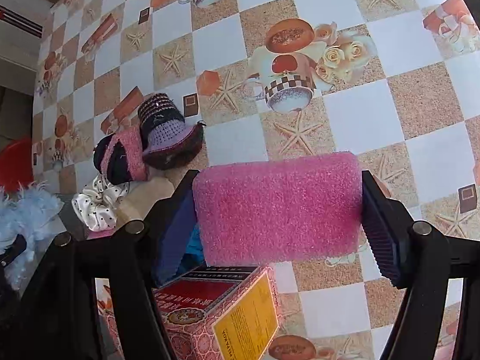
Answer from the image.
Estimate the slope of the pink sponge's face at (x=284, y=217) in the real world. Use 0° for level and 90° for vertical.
14 deg.
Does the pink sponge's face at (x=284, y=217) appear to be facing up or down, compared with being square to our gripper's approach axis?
Up.
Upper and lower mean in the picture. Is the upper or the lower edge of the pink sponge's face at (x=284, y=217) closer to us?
Upper.
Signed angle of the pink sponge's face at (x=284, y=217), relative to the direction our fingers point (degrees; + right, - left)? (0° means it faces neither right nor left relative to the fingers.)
-2
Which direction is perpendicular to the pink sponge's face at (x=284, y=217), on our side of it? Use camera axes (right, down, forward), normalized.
x=-0.17, y=0.18, z=-0.97
